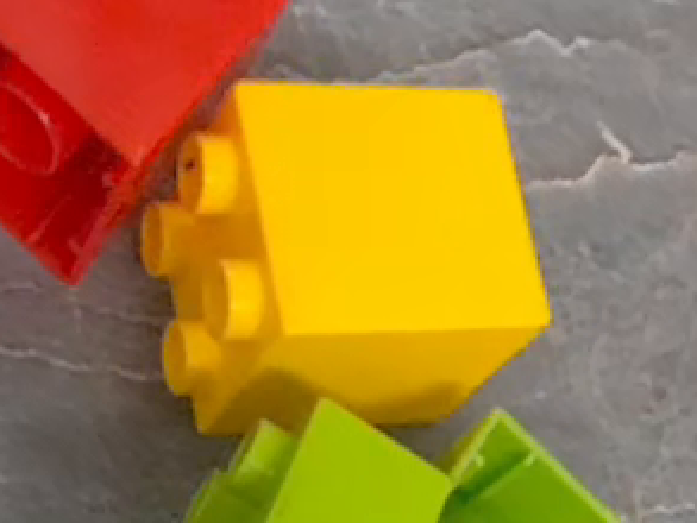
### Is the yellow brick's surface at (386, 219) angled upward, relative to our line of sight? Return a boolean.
true

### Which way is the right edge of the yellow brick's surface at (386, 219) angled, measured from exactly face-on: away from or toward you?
away from me

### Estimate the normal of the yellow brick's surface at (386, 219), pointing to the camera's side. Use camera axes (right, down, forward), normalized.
[0.43, -0.42, -0.80]

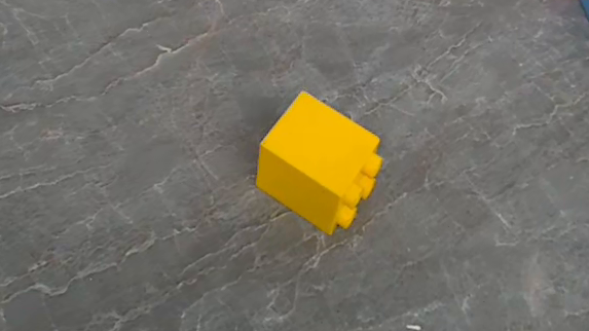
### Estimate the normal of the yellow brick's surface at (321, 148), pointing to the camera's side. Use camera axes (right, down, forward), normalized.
[0.09, -0.50, -0.86]

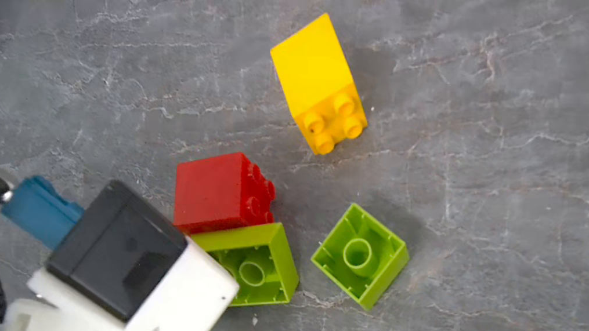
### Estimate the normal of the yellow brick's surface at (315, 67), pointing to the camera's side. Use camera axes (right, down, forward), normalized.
[-0.40, -0.45, -0.80]

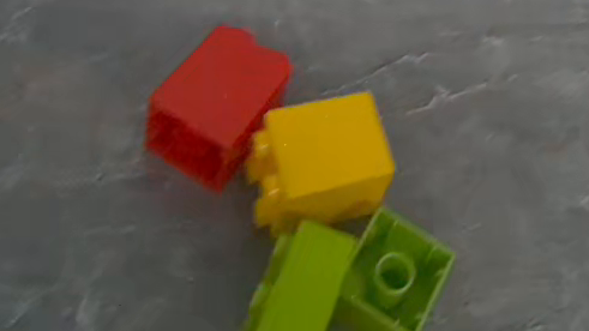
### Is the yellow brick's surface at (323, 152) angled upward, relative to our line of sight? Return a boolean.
true

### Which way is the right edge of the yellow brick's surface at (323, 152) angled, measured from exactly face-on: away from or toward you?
away from me

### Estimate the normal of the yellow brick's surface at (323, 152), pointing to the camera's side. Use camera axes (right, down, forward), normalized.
[0.16, -0.42, -0.89]

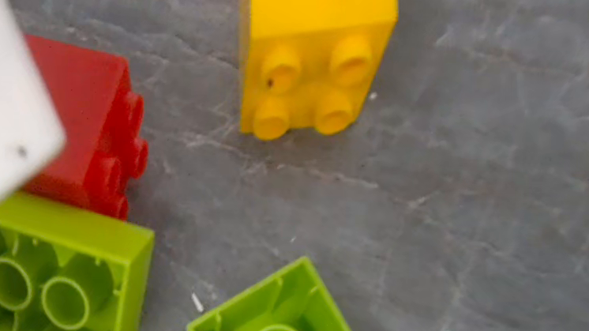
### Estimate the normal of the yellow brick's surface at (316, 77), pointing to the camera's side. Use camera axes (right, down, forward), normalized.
[0.08, 0.80, -0.60]

